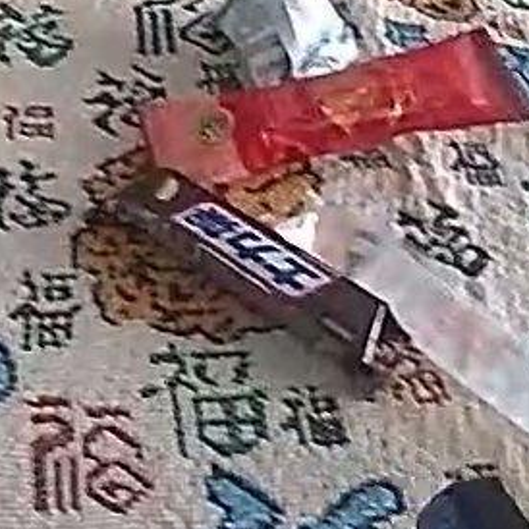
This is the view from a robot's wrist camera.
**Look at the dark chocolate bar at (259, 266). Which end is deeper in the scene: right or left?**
left

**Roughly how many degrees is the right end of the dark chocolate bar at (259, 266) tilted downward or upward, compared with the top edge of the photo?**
34 degrees down

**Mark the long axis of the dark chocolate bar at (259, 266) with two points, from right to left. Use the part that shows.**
(392, 354) and (126, 177)

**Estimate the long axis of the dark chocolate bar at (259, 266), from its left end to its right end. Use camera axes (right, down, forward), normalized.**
(0.81, 0.53, -0.25)

